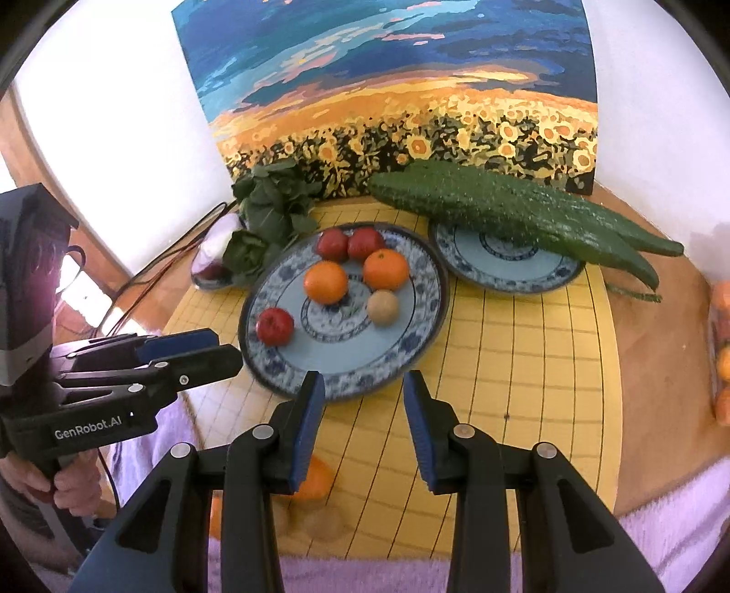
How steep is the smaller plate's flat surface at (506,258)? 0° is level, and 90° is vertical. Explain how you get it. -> Normal (right, down, forward): x=-0.26, y=-0.62, z=-0.74
Up: x=-0.26, y=-0.61, z=-0.75
Result: 0 deg
